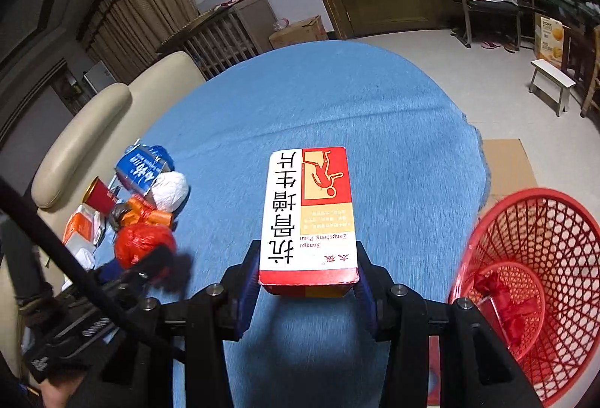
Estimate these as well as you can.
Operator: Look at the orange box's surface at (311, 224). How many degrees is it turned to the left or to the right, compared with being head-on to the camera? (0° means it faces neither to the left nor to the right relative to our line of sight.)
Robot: Left by 4 deg.
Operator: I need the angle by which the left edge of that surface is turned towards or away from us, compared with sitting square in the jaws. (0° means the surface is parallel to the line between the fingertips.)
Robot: Away by 6 deg.
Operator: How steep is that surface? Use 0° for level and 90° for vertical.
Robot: 18 deg.
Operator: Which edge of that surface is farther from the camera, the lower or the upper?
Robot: Upper.
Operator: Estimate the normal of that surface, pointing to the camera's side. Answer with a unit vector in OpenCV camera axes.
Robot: (-0.12, -0.46, -0.88)
